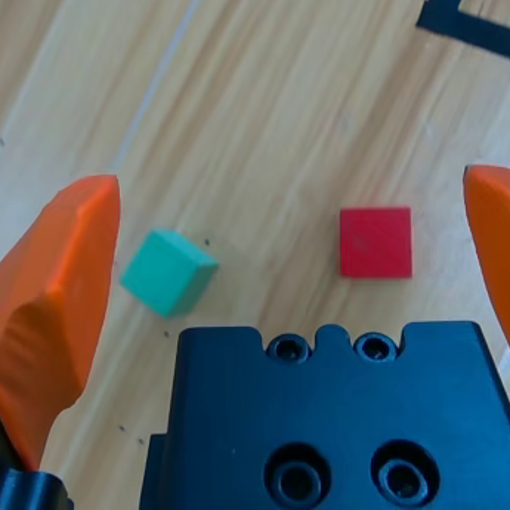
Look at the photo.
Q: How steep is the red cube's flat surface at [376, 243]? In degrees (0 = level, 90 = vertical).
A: 2 deg
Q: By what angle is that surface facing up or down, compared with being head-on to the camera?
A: 3 deg up
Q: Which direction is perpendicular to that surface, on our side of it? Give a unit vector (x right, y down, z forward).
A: x=-0.27, y=-0.03, z=-0.96
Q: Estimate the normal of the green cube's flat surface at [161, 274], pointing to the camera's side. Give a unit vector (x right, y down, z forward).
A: x=-0.24, y=-0.02, z=-0.97
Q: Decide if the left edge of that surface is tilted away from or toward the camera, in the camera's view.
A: Away from the camera
